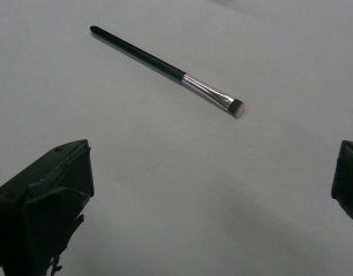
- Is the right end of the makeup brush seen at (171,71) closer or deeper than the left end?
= closer
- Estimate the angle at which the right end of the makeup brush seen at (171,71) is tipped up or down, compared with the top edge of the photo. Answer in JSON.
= {"direction": "down", "degrees": 29}
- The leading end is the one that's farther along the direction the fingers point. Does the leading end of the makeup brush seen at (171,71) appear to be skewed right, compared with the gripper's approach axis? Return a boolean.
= false
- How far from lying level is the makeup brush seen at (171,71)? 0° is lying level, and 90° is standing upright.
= 2 deg
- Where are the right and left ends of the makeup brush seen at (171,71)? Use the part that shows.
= (242,111) and (91,26)
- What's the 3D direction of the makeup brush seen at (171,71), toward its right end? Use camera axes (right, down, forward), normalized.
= [0.79, 0.52, -0.32]
